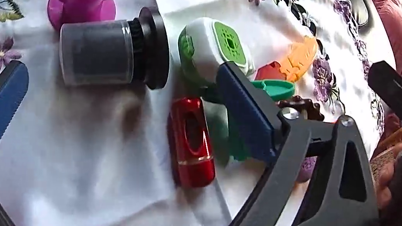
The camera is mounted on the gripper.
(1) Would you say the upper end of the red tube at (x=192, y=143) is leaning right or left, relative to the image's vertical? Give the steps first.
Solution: Ends: upper (x=184, y=97); lower (x=198, y=188)
Result: left
